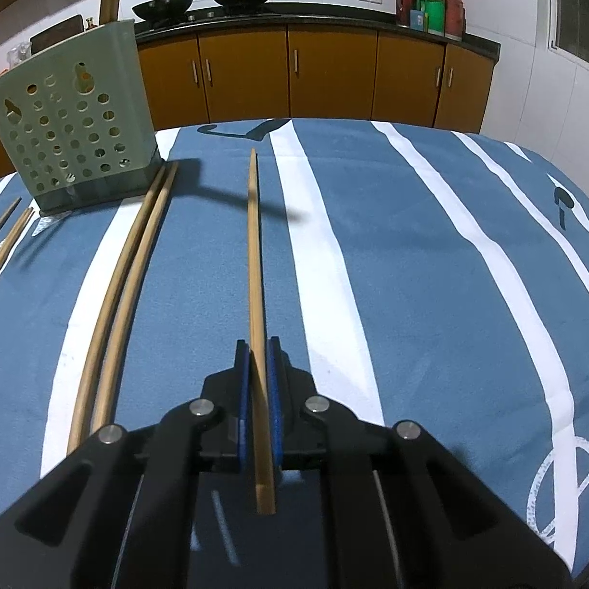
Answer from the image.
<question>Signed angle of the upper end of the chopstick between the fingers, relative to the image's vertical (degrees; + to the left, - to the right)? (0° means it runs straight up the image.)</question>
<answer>2</answer>
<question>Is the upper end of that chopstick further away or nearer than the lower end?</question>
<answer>further away</answer>
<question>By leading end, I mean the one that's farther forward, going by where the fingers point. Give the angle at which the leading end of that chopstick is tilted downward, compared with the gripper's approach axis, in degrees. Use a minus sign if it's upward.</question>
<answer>-35</answer>
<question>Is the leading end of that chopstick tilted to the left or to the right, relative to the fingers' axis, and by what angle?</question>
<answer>2 deg left</answer>
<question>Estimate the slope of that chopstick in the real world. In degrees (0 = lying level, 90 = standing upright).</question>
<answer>0 deg</answer>
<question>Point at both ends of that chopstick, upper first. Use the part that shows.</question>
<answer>column 250, row 148 and column 264, row 514</answer>
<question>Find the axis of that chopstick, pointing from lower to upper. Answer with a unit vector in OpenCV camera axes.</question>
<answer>x=-0.11, y=-0.80, z=0.60</answer>
